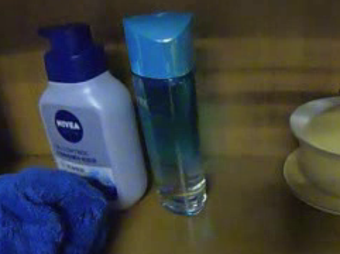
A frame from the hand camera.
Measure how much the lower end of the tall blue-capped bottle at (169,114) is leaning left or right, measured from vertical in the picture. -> 11 degrees right
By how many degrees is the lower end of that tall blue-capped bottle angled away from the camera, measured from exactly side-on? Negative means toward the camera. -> 22
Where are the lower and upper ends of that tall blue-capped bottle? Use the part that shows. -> (191,216) and (153,12)
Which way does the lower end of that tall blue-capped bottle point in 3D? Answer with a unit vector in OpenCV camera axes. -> x=0.17, y=0.91, z=0.38
